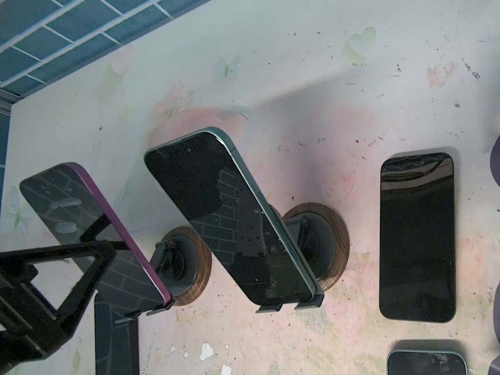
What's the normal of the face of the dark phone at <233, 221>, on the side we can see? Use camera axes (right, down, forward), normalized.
(-0.49, 0.46, -0.74)
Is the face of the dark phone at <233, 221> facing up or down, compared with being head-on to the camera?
down
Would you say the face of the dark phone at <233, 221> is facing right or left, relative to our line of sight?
left
